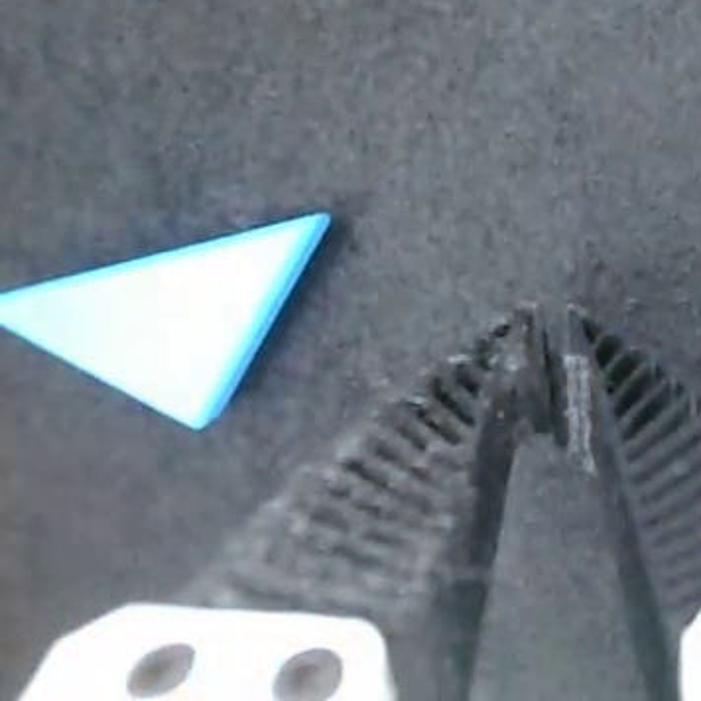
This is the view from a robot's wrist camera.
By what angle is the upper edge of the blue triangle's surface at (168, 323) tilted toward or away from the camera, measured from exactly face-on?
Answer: 12° toward the camera
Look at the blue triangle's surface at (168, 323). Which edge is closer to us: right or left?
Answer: the right edge
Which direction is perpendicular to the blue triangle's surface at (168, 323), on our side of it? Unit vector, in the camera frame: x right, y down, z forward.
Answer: (-0.24, 0.23, -0.94)
